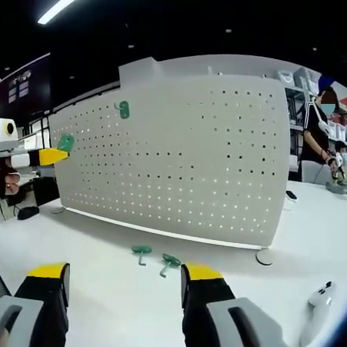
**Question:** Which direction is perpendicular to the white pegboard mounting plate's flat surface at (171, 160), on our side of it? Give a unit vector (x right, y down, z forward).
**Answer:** x=-0.29, y=0.21, z=-0.94

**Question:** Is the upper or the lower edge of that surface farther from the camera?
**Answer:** The lower edge.

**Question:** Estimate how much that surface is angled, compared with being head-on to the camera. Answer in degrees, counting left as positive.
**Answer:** 17

